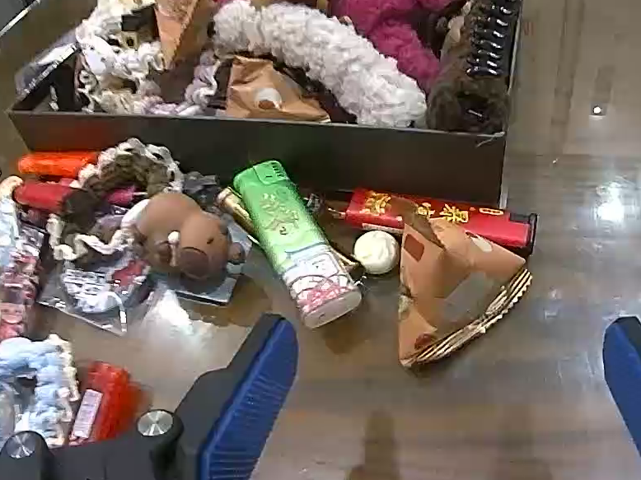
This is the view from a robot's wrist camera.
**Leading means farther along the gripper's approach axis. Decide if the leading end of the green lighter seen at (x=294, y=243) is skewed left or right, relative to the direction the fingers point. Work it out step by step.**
Ends: upper (x=252, y=164); lower (x=339, y=320)
Axis, lower to upper (right, down, forward): x=-0.41, y=-0.66, z=0.63
Fingers: x=0.23, y=-0.36, z=0.90
Result: Left

